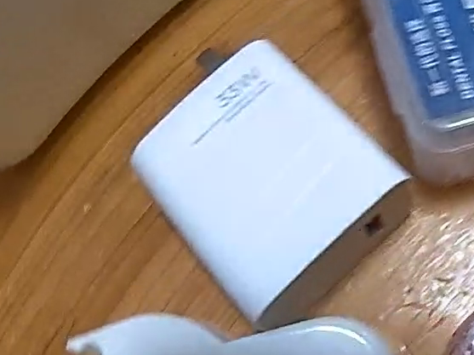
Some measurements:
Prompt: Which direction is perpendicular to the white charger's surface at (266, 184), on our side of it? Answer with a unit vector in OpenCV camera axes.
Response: x=-0.34, y=-0.35, z=-0.87

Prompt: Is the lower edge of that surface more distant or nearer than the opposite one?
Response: nearer

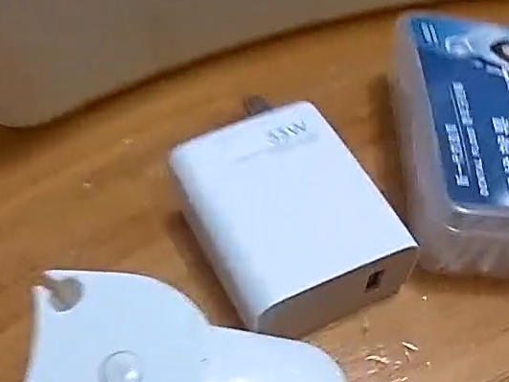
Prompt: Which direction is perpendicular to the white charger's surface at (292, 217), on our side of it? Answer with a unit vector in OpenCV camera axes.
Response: x=-0.02, y=-0.58, z=-0.81

